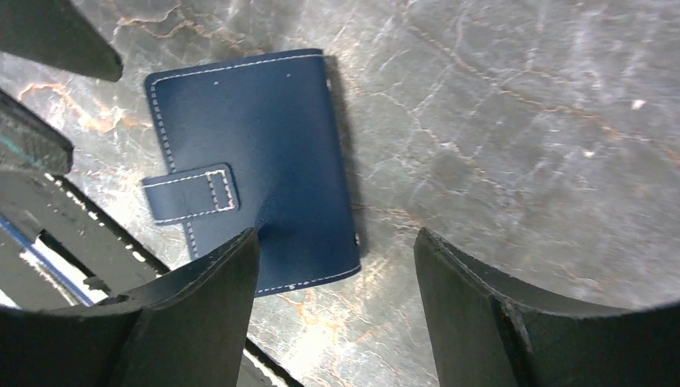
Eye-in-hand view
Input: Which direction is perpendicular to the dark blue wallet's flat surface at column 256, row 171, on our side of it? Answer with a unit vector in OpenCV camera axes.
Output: x=0.11, y=0.13, z=-0.98
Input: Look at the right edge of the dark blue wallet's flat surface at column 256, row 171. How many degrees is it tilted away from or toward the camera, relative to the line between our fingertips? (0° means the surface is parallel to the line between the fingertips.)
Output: 7° away
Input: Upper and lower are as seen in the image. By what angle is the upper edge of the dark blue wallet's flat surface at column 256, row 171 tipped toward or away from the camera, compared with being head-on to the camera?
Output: 4° toward
